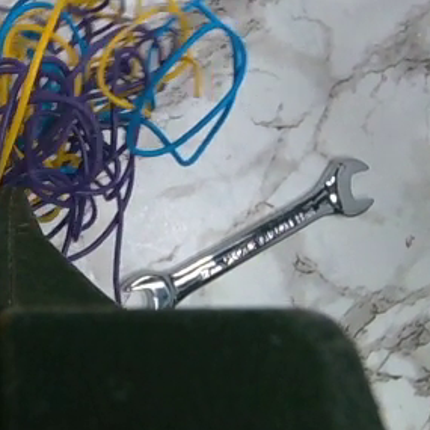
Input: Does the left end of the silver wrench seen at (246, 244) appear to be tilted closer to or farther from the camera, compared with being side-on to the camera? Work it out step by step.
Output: Ends: left (130, 309); right (373, 174)
Axis, right to left (right, down, forward): (-0.77, 0.43, -0.47)
Result: Closer
